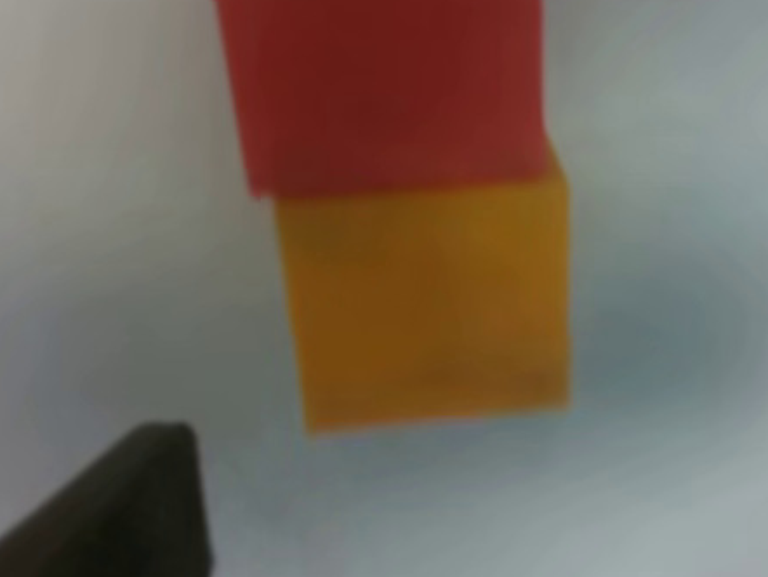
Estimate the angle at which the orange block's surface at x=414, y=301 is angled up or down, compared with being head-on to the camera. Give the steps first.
Normal (right, down, forward): (0.02, 0.51, -0.86)
Result: down by 31°
